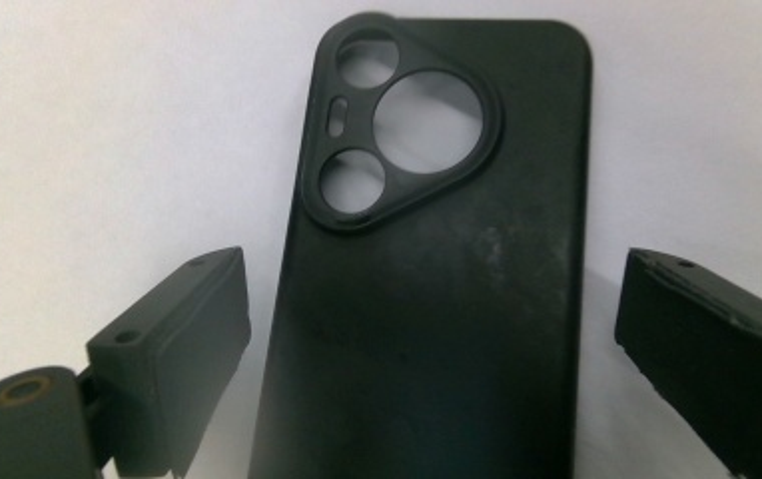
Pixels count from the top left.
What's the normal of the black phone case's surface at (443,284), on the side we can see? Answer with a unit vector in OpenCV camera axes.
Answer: x=-0.16, y=-0.16, z=-0.97
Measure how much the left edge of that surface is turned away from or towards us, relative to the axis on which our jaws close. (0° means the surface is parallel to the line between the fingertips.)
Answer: 8 deg away.
